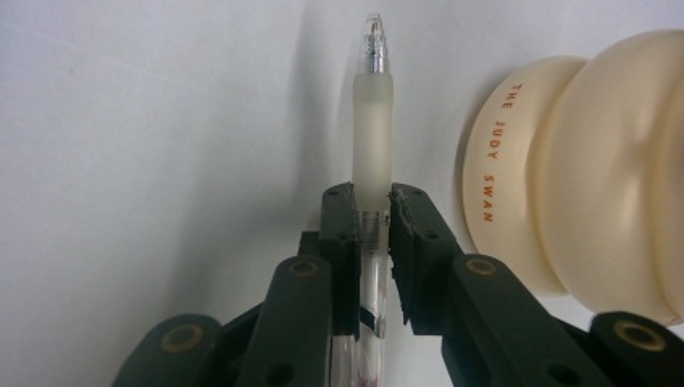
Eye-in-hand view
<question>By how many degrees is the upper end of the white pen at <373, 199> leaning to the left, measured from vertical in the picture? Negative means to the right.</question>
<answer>0</answer>
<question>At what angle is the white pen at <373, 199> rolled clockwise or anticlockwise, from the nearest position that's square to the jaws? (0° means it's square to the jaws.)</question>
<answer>1 degree anticlockwise</answer>
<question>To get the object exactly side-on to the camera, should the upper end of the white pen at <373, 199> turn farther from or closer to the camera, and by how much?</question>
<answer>turn it 11 degrees farther from the camera</answer>
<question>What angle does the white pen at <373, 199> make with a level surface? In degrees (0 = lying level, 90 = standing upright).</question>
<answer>3 degrees</answer>
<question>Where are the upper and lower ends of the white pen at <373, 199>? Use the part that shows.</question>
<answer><374, 15> and <372, 386></answer>
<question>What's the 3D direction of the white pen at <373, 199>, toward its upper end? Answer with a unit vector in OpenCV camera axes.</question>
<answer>[-0.01, -0.99, -0.13]</answer>
